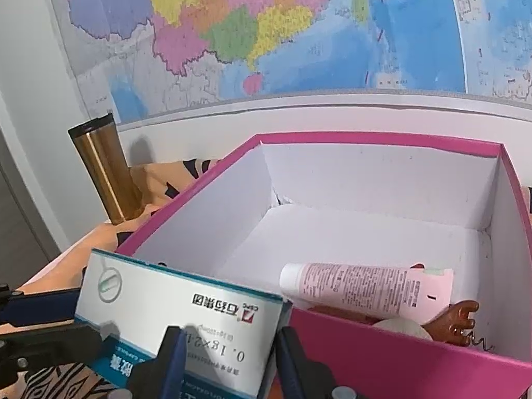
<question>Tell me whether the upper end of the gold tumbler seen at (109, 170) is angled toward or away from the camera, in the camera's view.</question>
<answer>toward the camera</answer>
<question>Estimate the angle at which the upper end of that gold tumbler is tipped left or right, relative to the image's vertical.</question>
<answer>23° left</answer>
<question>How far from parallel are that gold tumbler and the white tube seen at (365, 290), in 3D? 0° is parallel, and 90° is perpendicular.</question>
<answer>83°</answer>
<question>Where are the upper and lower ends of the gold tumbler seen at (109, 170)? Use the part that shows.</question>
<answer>(88, 120) and (130, 220)</answer>
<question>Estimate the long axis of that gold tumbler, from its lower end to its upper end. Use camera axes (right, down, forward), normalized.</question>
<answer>[-0.17, -0.86, -0.47]</answer>
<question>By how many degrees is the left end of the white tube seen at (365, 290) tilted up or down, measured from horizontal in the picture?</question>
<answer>7° up</answer>
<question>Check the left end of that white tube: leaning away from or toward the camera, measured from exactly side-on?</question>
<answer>away from the camera</answer>
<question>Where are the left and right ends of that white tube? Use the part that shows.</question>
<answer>(279, 279) and (450, 300)</answer>
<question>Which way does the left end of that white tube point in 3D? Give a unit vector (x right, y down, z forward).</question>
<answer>[-0.85, 0.02, 0.53]</answer>
